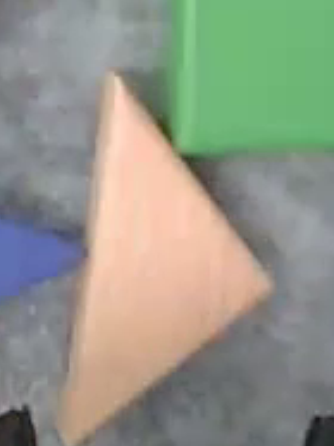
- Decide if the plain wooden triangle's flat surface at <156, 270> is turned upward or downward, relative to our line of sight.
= Downward.
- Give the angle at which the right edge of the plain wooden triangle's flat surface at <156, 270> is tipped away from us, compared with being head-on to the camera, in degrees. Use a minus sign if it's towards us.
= 10
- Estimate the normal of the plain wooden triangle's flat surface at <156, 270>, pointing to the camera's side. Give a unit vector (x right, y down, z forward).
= x=0.17, y=0.29, z=-0.94
